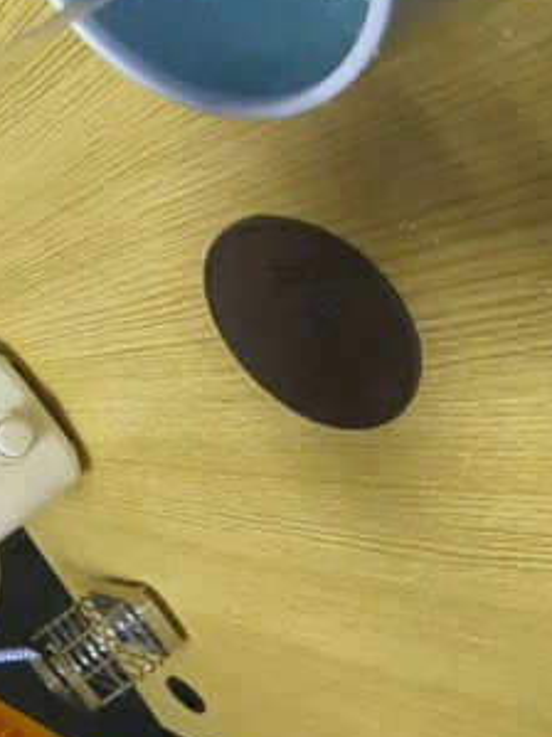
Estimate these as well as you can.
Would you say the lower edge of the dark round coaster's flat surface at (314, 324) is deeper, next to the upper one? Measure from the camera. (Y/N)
Y
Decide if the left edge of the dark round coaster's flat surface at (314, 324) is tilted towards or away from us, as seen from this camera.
Away
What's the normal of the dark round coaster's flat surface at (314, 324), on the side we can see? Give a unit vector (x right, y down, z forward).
(-0.55, 0.53, -0.65)
